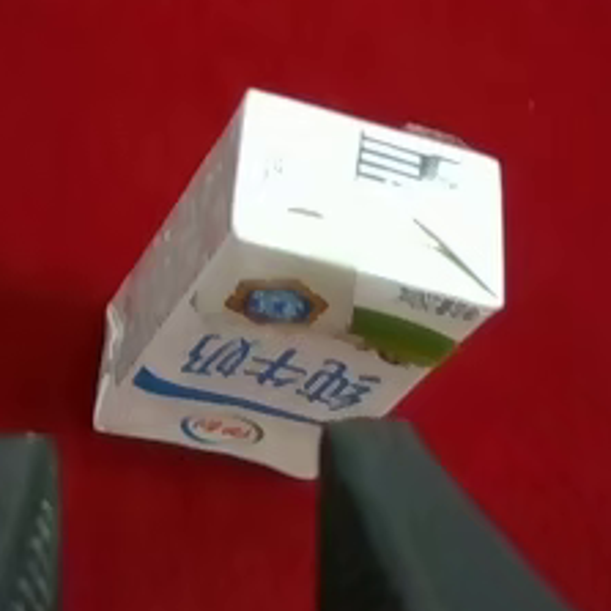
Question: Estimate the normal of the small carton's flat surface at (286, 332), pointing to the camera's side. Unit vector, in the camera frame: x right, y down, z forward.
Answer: [-0.02, 0.87, -0.50]

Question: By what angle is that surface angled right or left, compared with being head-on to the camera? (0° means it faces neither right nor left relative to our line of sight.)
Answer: 3° left.

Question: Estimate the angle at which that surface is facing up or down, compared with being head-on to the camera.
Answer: 61° down.

